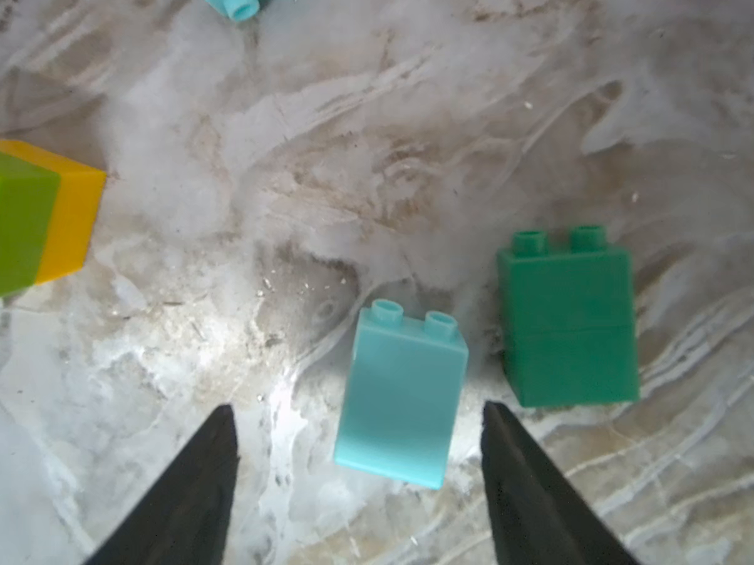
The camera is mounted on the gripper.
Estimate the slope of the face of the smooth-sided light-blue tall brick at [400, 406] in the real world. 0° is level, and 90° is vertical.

2 degrees

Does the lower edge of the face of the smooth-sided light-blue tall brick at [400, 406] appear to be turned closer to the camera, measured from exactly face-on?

Nope

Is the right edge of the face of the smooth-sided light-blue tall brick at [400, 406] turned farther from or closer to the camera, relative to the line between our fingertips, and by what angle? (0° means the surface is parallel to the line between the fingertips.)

3 degrees closer to the camera

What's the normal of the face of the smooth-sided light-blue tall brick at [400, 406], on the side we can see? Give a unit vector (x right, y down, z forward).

x=-0.02, y=0.22, z=-0.97

